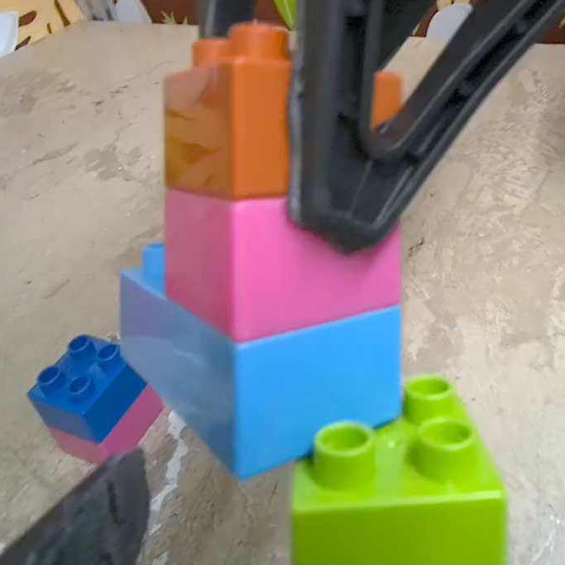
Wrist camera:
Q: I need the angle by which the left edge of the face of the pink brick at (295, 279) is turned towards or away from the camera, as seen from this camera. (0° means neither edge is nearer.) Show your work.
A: Normal (right, down, forward): [0.44, 0.22, -0.87]
Result: 28° towards
